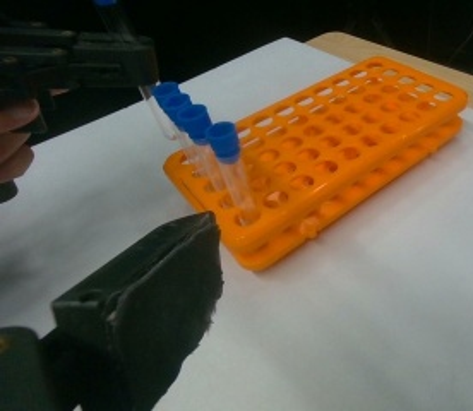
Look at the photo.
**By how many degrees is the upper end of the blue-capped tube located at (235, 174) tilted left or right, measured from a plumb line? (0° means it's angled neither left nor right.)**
3° right

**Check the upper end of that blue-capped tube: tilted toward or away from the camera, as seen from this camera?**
toward

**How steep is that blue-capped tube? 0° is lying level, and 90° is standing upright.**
85°

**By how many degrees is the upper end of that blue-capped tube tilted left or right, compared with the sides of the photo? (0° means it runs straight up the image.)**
19° left

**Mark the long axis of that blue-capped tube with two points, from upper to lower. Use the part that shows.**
(217, 123) and (251, 223)

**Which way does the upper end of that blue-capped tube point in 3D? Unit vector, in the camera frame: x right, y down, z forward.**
x=-0.23, y=-0.66, z=-0.71

